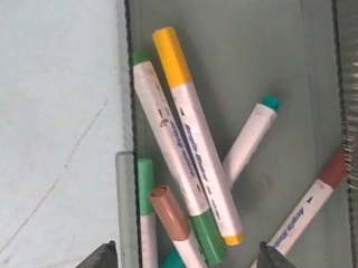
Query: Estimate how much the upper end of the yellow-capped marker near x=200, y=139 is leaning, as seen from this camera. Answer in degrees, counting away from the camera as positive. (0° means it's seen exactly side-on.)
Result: -4
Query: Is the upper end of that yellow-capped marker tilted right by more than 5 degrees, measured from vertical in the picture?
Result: no
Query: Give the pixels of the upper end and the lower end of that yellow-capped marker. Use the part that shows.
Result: x=162, y=28 and x=236, y=245
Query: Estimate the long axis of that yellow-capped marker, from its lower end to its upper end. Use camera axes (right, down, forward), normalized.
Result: x=-0.33, y=-0.94, z=-0.04
